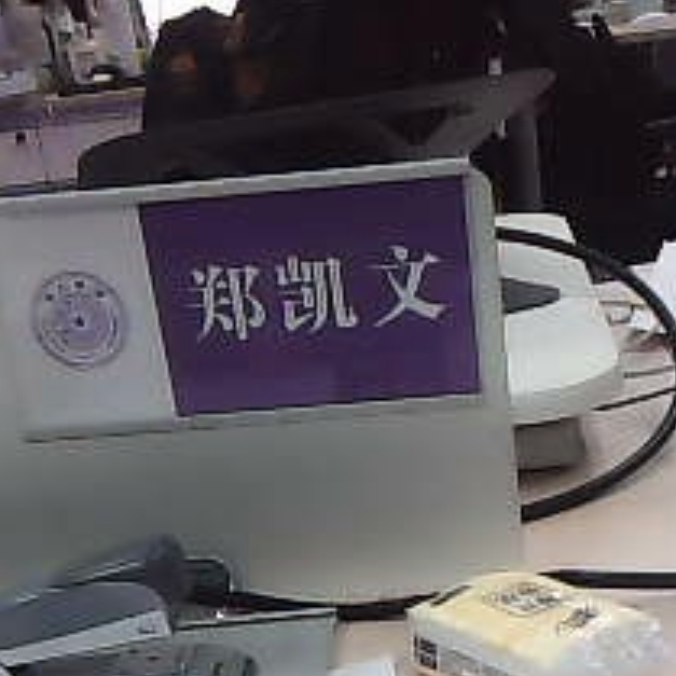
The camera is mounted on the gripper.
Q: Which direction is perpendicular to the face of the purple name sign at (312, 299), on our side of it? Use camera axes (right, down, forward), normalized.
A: (-0.08, 0.26, -0.96)
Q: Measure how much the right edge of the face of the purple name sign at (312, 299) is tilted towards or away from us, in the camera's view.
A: 6 degrees towards us
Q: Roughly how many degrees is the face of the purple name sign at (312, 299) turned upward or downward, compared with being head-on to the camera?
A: 14 degrees downward
